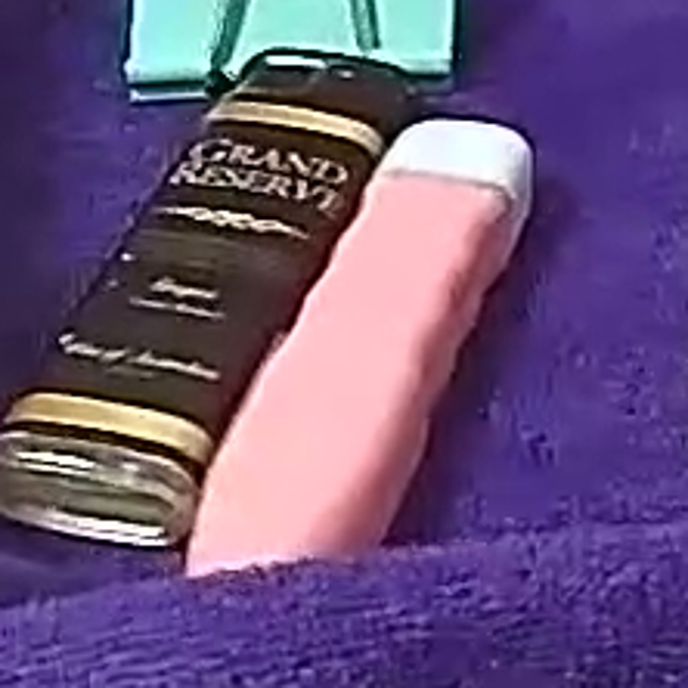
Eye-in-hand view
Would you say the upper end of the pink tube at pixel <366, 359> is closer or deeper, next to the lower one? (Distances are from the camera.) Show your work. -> Ends: upper <496, 122>; lower <244, 601>
Axis, lower to upper (right, down, forward): (0.31, -0.60, 0.74)
Result: deeper
